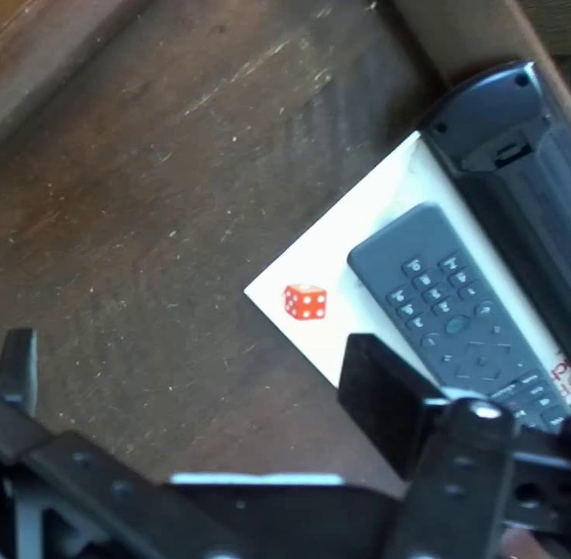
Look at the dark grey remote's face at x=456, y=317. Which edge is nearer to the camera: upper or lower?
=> upper
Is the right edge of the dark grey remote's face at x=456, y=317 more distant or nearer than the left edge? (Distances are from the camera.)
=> more distant
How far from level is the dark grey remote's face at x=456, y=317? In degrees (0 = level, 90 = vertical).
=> 12°
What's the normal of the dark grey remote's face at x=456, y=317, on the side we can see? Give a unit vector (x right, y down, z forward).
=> [0.27, 0.41, -0.87]
